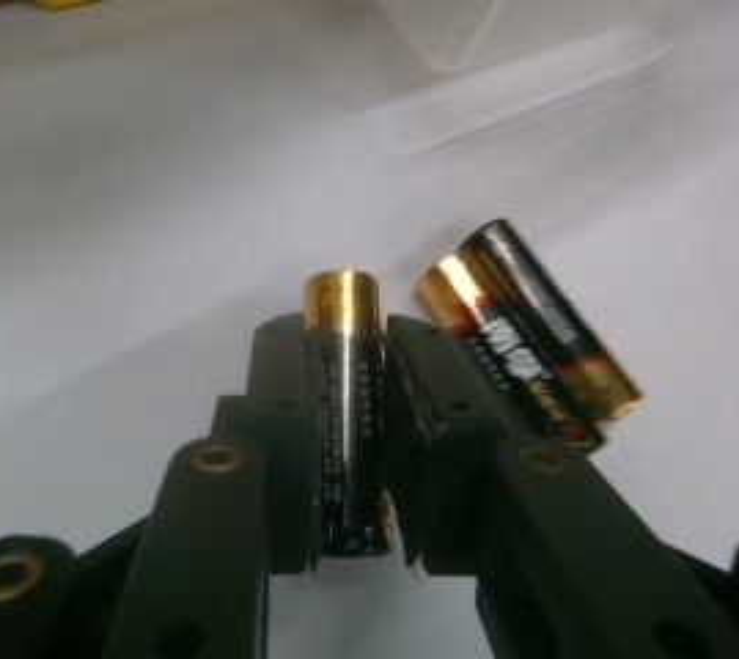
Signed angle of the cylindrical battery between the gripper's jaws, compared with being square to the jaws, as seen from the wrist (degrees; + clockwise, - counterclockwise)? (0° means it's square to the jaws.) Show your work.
Ends: upper column 340, row 270; lower column 358, row 556
Axis, lower to upper (right, down, forward): x=-0.07, y=-0.94, z=0.33
Fingers: x=-0.13, y=-0.30, z=0.95
Result: -2
